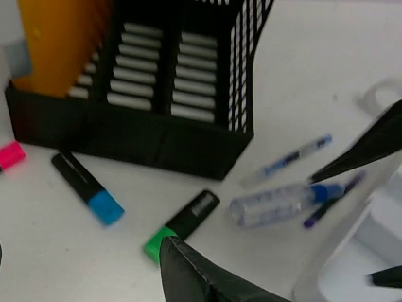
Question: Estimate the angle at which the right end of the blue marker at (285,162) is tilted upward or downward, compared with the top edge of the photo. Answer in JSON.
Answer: {"direction": "up", "degrees": 29}

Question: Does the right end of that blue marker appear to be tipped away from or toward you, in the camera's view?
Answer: away

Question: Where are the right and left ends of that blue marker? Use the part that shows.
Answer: (331,136) and (242,185)

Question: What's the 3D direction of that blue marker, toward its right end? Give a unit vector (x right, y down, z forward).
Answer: x=0.75, y=-0.37, z=0.56

